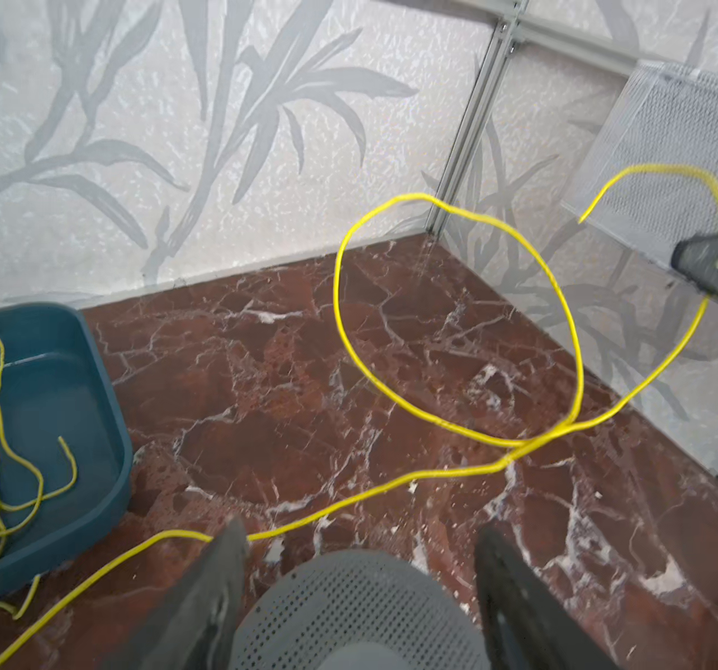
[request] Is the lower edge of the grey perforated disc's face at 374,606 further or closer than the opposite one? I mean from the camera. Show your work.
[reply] Normal (right, down, forward): (0.22, -0.71, -0.67)
Result: closer
